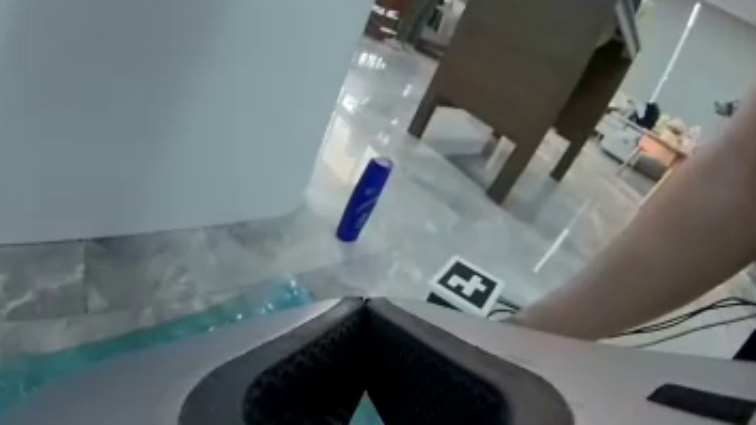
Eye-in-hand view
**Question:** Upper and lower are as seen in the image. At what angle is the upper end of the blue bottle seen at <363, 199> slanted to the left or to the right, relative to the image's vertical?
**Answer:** 26 deg right

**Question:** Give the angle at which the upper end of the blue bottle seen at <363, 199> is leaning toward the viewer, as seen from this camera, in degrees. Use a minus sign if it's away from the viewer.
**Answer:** 31

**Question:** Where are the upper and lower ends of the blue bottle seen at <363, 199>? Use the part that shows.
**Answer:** <383, 158> and <343, 240>

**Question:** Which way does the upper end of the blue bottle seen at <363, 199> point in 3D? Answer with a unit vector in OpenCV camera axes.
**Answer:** x=0.40, y=-0.75, z=-0.52

